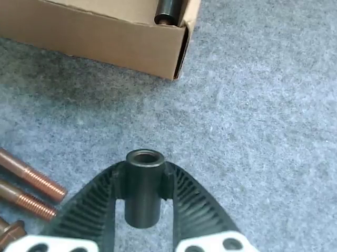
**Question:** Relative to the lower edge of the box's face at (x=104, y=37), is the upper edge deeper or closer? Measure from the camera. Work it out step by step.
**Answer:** Normal (right, down, forward): [-0.22, 0.95, -0.24]
Result: closer

